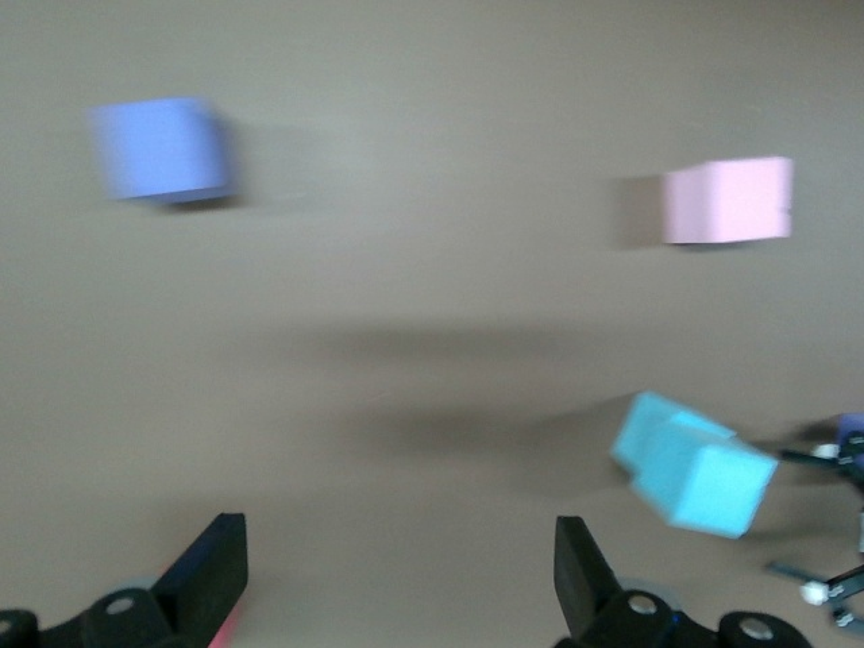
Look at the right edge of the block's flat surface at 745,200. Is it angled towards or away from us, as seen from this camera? Away.
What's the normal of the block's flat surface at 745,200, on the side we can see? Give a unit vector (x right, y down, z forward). [0.10, 0.25, -0.96]
